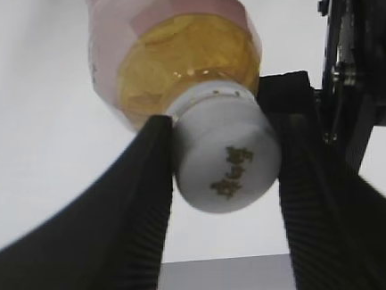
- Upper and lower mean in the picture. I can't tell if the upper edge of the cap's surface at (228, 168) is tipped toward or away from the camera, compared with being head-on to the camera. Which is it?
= toward
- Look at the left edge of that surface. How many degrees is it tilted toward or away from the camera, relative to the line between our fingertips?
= toward by 8°
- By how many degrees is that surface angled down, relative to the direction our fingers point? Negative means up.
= -10
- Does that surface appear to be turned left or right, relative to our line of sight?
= right
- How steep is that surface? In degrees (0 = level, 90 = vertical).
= 25°
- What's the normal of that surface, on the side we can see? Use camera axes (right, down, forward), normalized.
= (0.09, 0.43, -0.90)
